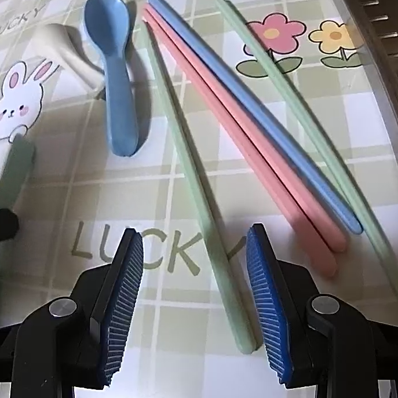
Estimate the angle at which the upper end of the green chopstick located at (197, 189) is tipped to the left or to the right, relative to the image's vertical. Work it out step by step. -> Ends: upper (144, 25); lower (249, 353)
Result: 18 degrees to the left
